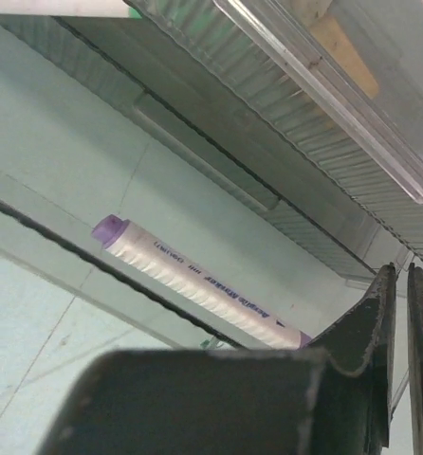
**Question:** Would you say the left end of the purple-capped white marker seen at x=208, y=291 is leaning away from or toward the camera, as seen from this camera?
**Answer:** Toward

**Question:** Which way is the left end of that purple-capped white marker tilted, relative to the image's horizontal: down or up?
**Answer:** Up

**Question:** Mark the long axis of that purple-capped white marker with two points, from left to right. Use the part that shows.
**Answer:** x=100, y=221 and x=302, y=350

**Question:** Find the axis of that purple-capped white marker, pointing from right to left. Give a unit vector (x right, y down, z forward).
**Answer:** [-0.75, -0.61, -0.26]

